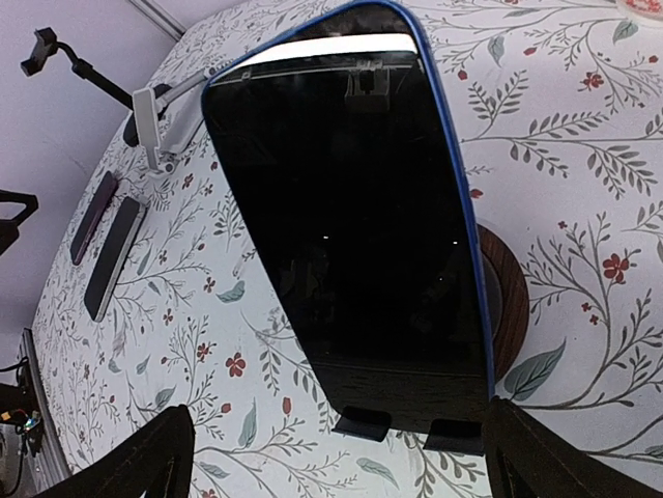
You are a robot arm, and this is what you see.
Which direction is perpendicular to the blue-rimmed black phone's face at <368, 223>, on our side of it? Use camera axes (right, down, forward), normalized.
(-0.44, 0.49, -0.76)
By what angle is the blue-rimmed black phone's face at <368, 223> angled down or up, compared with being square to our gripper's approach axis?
7° down.
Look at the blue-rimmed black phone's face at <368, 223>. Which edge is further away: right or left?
Left.
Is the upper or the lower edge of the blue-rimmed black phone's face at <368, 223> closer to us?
Upper.
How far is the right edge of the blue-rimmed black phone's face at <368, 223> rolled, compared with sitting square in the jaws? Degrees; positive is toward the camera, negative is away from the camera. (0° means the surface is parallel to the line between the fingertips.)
26
